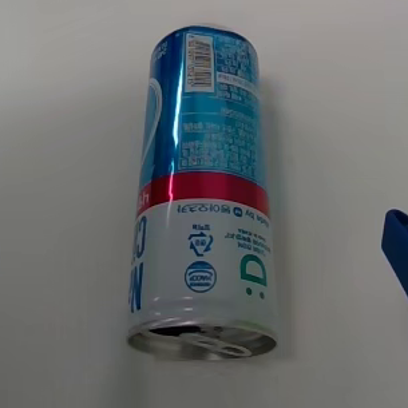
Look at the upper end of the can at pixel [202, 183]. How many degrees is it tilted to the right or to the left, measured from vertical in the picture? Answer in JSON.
{"direction": "none", "degrees": 0}
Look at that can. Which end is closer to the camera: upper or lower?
Lower
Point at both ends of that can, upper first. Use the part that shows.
[201, 25] and [202, 357]
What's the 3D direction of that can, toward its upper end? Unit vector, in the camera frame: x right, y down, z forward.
x=0.00, y=-0.91, z=0.42
